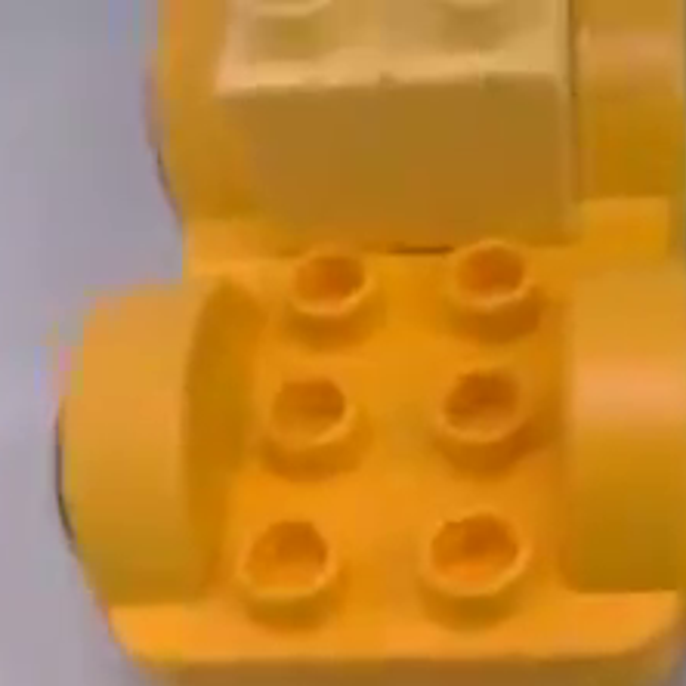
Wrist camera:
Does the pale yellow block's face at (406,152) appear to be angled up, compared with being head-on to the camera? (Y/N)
N
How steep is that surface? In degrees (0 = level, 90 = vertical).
87°
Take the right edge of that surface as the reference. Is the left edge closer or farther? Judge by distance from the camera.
farther
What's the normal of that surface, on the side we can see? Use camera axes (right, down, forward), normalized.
x=-0.14, y=0.69, z=-0.71
